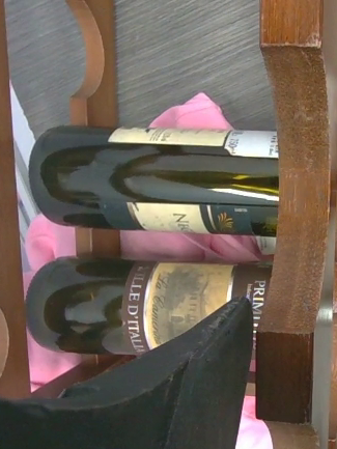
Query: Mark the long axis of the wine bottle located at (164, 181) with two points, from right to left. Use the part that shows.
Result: (278, 186) and (30, 176)
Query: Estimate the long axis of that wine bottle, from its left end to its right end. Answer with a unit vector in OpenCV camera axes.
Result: x=0.90, y=0.04, z=-0.43
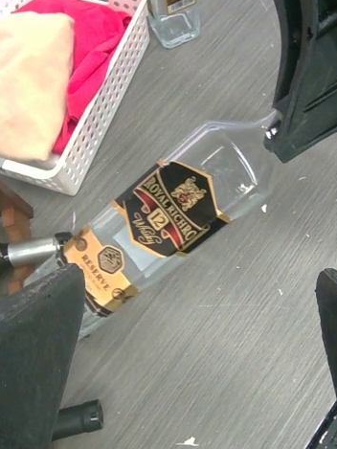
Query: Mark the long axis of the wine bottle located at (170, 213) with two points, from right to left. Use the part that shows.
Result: (281, 119) and (56, 310)
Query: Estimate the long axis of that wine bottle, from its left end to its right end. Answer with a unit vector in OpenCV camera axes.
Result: x=0.74, y=-0.63, z=-0.25
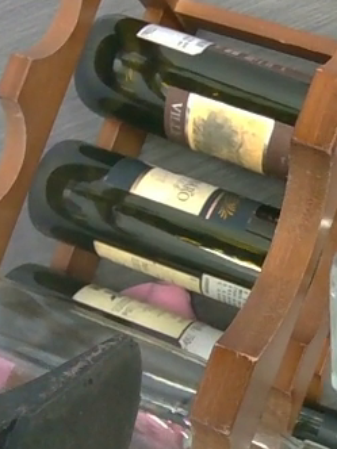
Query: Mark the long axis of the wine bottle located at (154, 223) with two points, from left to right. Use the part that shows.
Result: (35, 175) and (261, 267)
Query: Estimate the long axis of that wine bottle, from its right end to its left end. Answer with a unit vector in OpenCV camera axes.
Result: x=-0.87, y=-0.35, z=0.34
